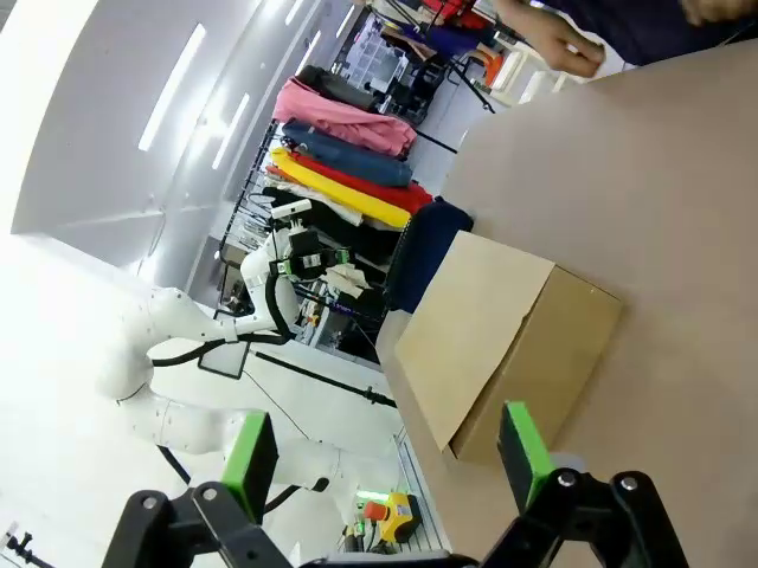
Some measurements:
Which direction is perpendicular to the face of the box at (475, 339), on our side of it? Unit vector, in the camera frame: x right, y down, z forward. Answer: x=-0.90, y=-0.38, z=-0.22
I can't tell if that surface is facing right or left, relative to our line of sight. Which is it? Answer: left
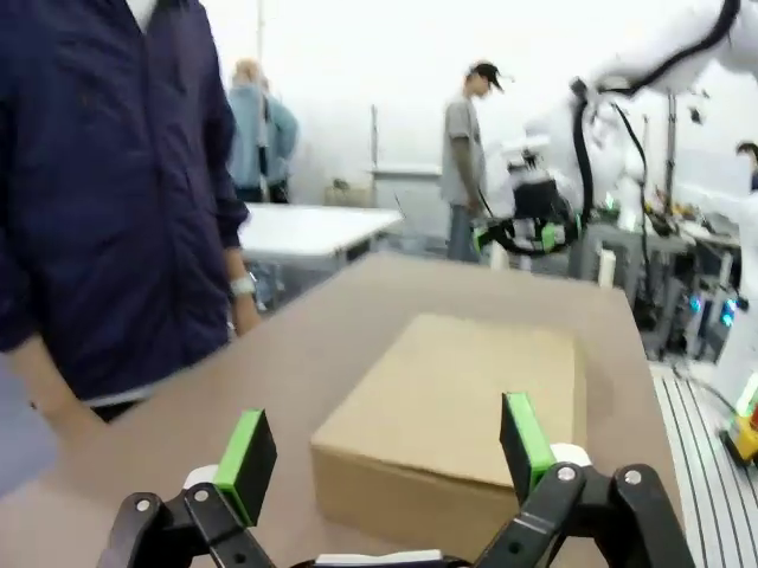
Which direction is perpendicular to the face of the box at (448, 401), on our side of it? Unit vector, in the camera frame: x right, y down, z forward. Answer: x=-0.01, y=-0.94, z=-0.35
